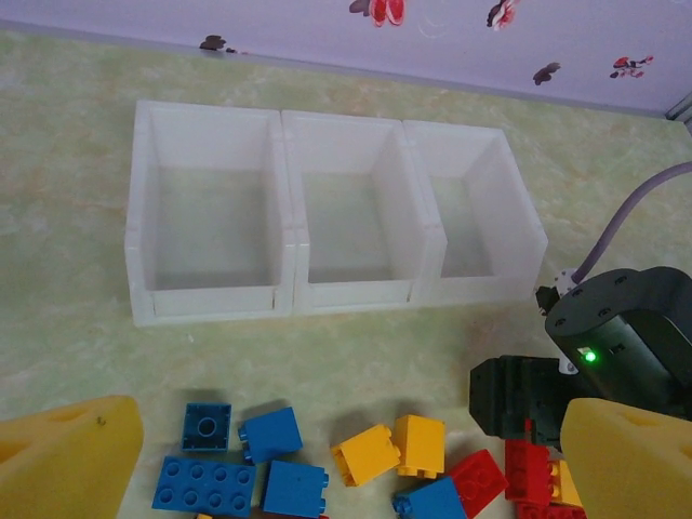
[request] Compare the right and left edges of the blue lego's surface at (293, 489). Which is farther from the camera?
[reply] right
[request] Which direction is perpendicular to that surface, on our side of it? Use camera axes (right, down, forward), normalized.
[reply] (0.26, -0.47, -0.84)
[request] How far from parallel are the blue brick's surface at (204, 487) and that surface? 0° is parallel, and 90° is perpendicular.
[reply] 1 degree
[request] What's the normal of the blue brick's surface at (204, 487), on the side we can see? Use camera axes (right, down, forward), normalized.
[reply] (0.24, -0.49, -0.84)
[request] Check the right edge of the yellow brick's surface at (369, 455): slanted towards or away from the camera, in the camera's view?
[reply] away
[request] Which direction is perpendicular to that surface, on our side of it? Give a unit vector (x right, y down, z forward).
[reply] (0.24, -0.46, -0.85)
